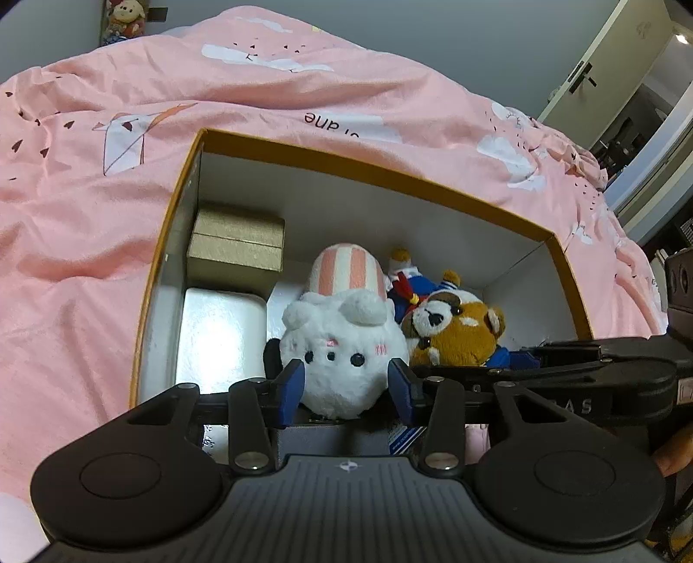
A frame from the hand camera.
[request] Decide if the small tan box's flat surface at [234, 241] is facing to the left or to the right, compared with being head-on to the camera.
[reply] To the right.
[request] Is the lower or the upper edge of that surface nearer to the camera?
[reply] The lower edge.
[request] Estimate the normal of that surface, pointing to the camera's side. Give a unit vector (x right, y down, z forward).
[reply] [0.42, -0.46, -0.78]
